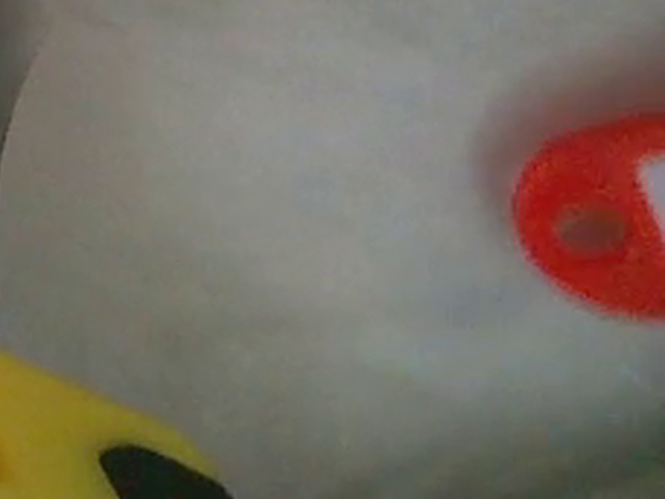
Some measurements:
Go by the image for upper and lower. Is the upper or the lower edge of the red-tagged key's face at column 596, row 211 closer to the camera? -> The upper edge.
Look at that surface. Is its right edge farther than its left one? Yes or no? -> Yes.
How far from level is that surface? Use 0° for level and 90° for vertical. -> 6 deg.
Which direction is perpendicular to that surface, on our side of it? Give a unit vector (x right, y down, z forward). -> [0.11, 0.48, -0.87]
